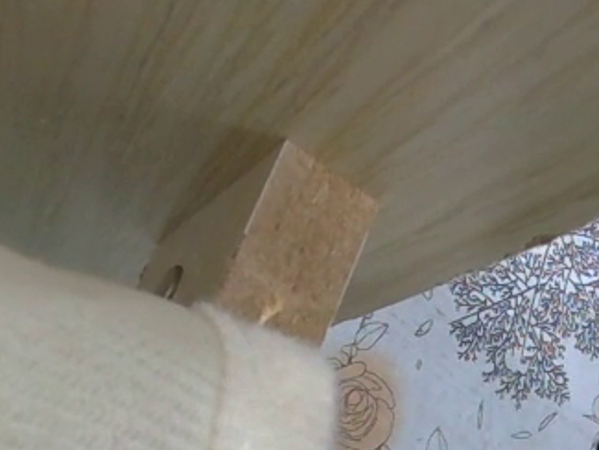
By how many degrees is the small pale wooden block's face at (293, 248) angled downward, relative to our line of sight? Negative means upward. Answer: -14
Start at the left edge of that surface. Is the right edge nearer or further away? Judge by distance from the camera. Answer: further away
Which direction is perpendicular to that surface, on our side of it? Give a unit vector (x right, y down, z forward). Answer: [0.27, -0.26, -0.93]
